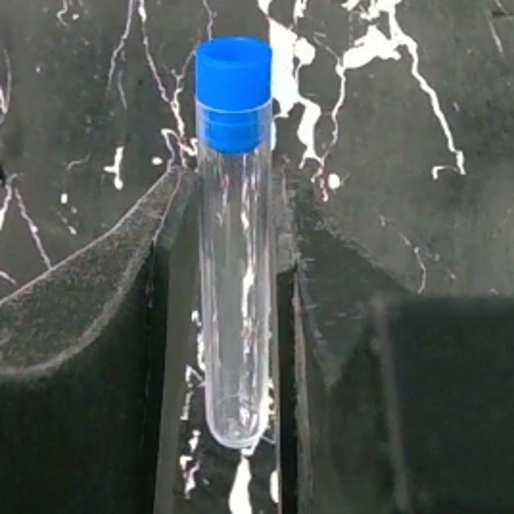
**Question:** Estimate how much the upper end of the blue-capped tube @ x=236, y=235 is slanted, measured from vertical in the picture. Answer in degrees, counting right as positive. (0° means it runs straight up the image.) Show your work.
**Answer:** Ends: upper x=232, y=37; lower x=241, y=447
Result: -1

